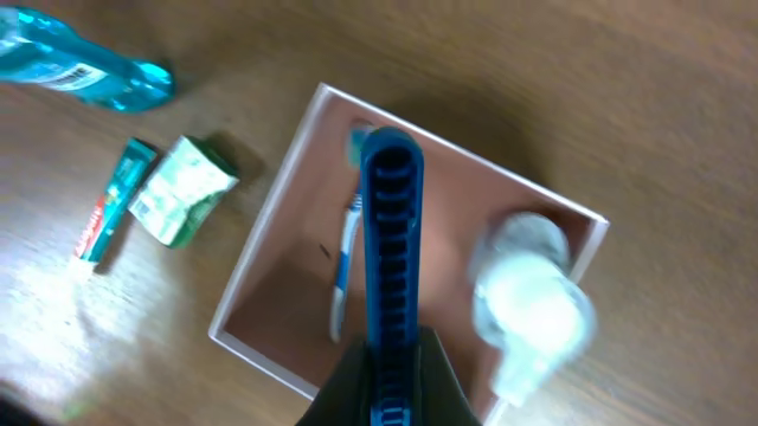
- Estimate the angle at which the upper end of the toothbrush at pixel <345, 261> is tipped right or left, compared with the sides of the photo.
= Right by 9°.
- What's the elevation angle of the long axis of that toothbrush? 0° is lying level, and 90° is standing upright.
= 0°.
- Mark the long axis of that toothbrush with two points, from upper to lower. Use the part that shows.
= <357, 184> and <332, 342>
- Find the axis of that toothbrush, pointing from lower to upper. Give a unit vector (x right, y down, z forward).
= x=0.16, y=-0.98, z=-0.07
